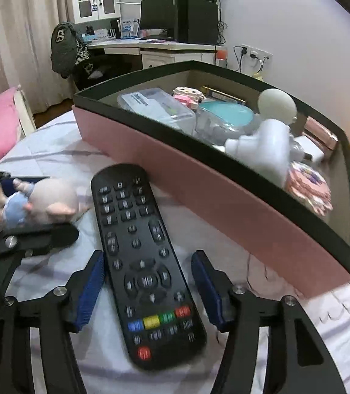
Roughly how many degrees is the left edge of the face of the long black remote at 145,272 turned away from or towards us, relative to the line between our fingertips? 2 deg away from us.
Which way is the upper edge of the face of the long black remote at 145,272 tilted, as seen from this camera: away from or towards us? Away from us.
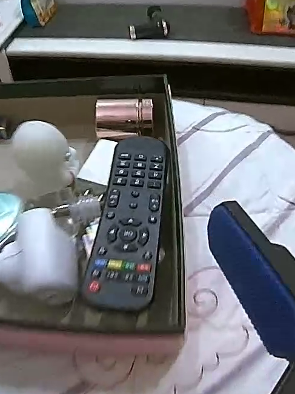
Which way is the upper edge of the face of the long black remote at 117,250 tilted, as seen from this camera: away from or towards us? Away from us.
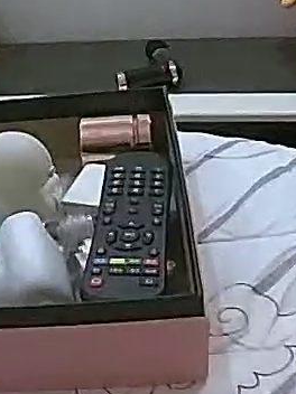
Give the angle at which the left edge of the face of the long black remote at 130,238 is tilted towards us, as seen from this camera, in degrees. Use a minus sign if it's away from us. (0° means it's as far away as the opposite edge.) -4
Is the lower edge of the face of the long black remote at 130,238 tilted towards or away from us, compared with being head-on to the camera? Towards us.
